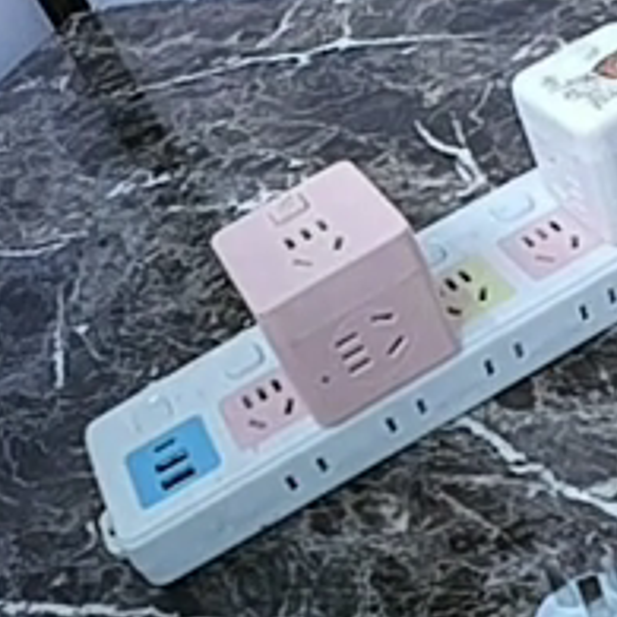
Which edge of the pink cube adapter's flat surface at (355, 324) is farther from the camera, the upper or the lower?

lower

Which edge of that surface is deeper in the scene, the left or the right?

right

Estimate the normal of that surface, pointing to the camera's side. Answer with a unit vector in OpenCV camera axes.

[0.34, 0.49, -0.81]

